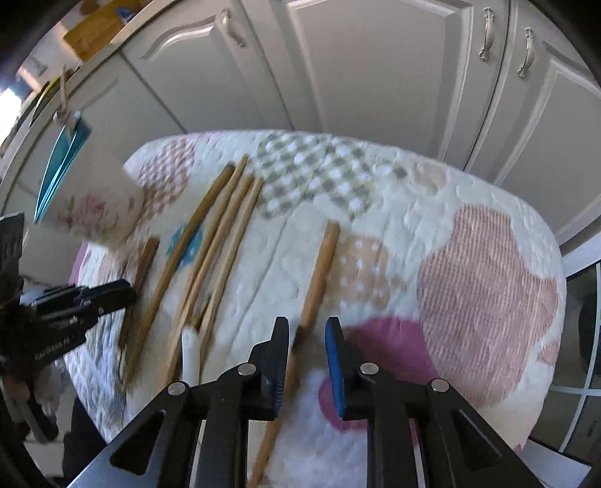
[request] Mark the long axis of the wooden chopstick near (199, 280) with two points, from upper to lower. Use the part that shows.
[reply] (252, 176) and (161, 389)
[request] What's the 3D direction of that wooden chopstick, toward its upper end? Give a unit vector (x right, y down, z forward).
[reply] (0.37, -0.88, 0.29)
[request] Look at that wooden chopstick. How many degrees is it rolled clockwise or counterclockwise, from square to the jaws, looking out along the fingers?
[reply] 24° clockwise
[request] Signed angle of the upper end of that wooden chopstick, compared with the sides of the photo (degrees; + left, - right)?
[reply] -23
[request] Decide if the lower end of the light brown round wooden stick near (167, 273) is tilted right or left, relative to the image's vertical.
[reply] left
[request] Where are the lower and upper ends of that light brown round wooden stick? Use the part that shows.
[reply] (125, 391) and (232, 165)
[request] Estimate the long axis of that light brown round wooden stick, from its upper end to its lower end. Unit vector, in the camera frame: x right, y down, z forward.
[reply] (-0.45, 0.86, -0.23)
